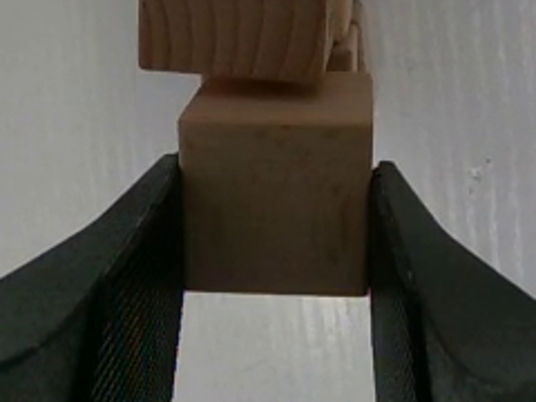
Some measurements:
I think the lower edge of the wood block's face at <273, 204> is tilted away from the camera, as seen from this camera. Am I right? Yep
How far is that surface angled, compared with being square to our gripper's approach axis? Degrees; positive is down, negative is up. -39
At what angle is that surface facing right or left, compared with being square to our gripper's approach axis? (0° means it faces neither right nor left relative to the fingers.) Left by 3°
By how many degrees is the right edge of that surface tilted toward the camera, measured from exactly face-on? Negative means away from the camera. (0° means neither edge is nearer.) 6
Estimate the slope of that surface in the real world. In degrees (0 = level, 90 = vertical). 2°
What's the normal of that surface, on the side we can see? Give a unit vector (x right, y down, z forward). x=-0.10, y=0.34, z=-0.94
